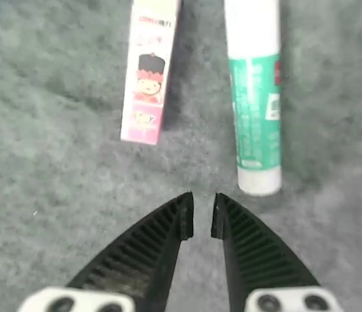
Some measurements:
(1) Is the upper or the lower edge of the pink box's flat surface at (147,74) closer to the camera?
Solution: Upper
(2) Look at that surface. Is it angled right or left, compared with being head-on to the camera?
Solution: Left
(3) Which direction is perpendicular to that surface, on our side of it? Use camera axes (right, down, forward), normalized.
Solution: x=-0.09, y=0.42, z=-0.91
